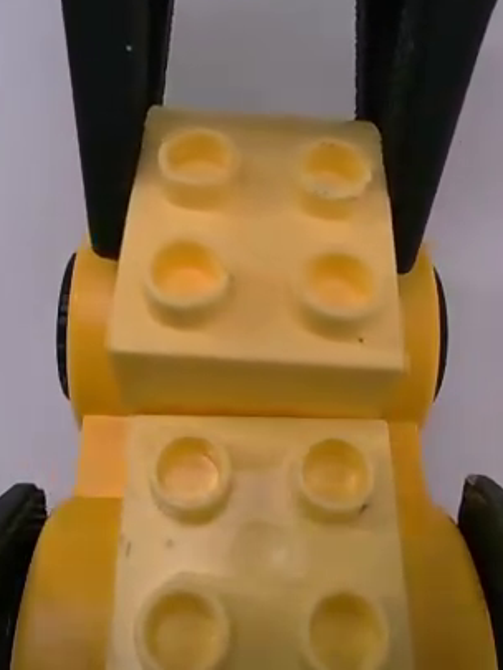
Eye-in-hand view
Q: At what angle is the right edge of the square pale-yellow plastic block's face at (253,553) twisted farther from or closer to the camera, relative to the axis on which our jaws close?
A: farther by 4°
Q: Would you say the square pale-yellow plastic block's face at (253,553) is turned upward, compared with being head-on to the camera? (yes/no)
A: yes
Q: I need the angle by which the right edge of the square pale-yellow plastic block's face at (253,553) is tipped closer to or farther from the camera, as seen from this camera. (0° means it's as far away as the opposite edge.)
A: farther by 3°
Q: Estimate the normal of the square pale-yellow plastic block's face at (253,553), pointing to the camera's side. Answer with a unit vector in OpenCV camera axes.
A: (0.06, -0.45, -0.89)
